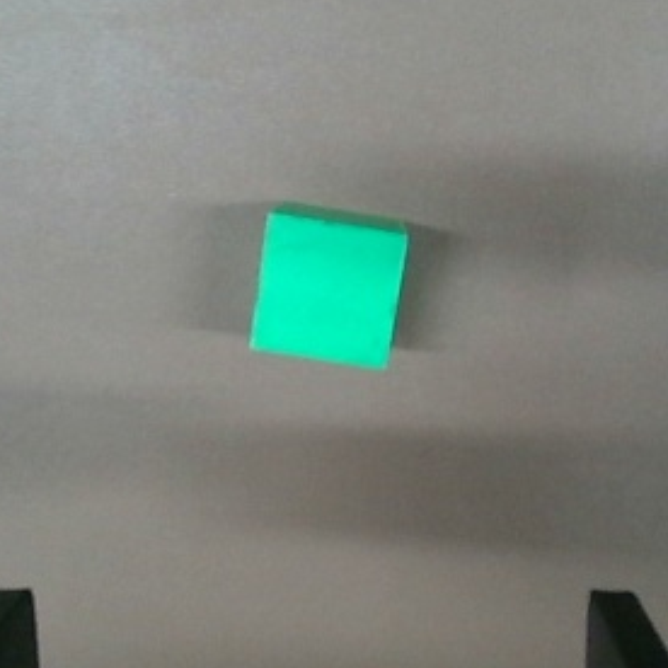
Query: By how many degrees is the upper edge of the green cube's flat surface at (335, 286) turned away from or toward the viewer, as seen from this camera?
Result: toward the viewer by 12°
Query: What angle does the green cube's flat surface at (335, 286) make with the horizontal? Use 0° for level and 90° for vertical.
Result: 3°
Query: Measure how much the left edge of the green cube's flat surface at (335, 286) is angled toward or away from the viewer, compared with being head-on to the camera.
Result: away from the viewer by 3°
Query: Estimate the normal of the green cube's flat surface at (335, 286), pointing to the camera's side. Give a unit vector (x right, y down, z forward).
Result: (-0.05, 0.26, -0.97)
